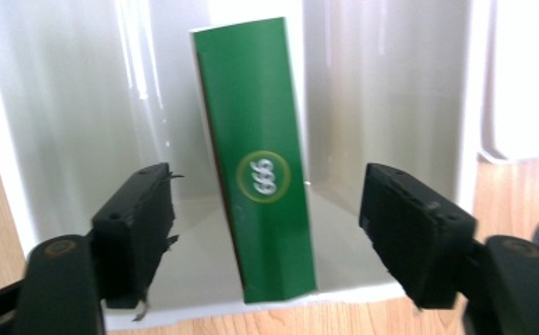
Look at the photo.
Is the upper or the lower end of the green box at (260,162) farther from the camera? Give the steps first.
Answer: Ends: upper (235,23); lower (284,299)
Axis, lower to upper (right, down, forward): (-0.17, -0.97, -0.20)
Result: The lower end.
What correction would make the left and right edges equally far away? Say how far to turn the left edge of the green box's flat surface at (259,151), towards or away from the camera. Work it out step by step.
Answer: Normal (right, down, forward): (0.09, 0.19, -0.98)
Result: Turn it 3 degrees away from the camera.
